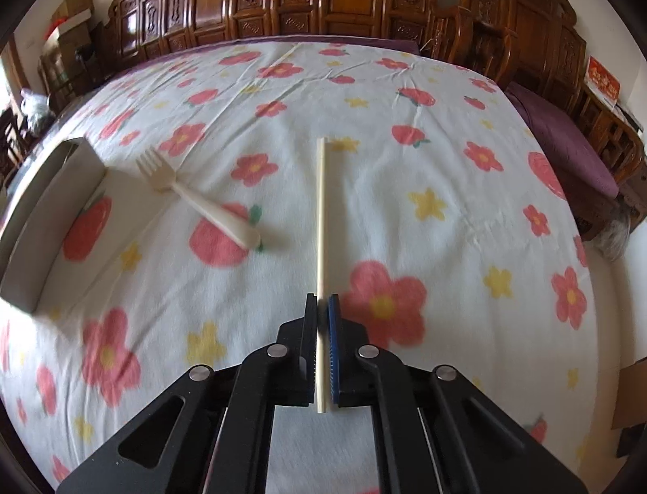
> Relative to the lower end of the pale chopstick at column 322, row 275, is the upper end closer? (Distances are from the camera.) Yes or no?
No
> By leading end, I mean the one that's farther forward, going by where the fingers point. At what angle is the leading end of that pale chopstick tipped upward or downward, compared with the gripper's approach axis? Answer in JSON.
{"direction": "up", "degrees": 44}
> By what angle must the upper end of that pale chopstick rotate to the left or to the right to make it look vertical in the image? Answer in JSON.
{"turn": "none", "degrees": 0}
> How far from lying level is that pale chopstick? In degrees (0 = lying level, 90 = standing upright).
1 deg
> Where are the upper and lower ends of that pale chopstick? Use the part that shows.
column 321, row 137 and column 323, row 412
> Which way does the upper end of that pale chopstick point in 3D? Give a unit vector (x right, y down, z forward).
(-0.01, -0.87, 0.50)
